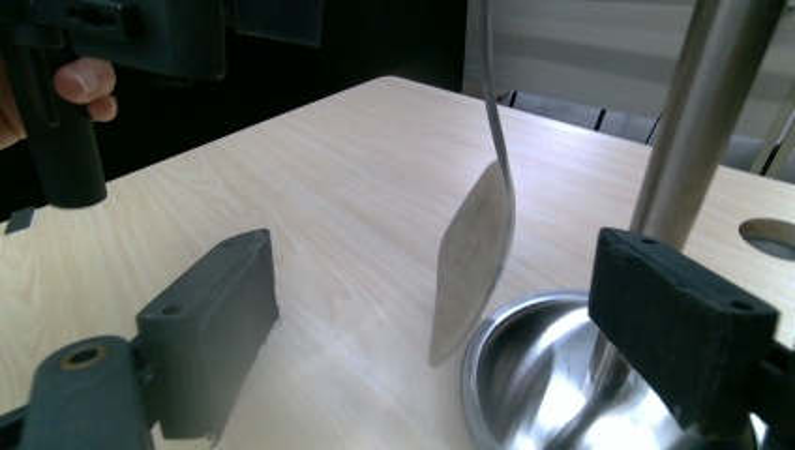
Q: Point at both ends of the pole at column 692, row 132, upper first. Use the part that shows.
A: column 746, row 0 and column 649, row 240
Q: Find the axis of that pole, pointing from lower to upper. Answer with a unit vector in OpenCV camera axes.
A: [-0.06, -0.80, -0.60]
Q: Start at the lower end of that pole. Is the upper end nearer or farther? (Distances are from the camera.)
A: nearer
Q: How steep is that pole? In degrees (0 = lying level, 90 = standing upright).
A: 87 degrees
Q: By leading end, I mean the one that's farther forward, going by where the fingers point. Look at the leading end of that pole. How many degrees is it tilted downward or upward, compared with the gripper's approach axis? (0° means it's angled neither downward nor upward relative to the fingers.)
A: down by 71 degrees
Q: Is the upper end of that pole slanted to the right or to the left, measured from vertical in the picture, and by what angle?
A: right by 22 degrees
